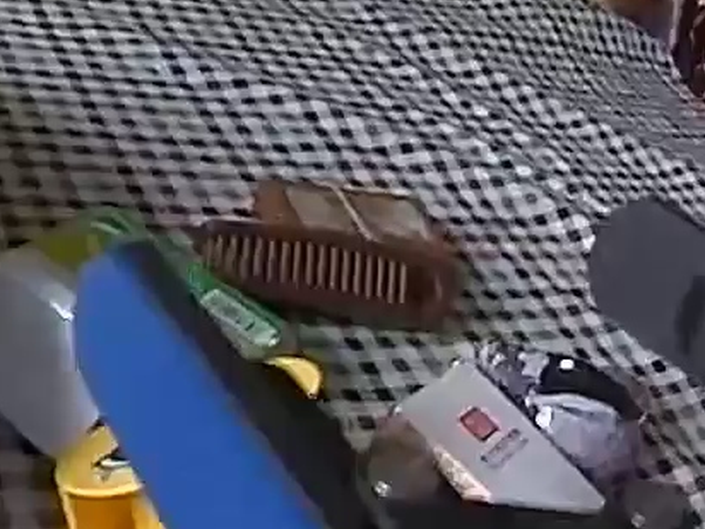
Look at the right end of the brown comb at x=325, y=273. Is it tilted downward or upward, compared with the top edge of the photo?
Downward
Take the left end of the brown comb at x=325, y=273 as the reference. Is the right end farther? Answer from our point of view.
Yes
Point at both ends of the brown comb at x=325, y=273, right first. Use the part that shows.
x=457, y=299 and x=192, y=245
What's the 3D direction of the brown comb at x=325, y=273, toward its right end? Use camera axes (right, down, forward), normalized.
[0.88, 0.20, 0.43]
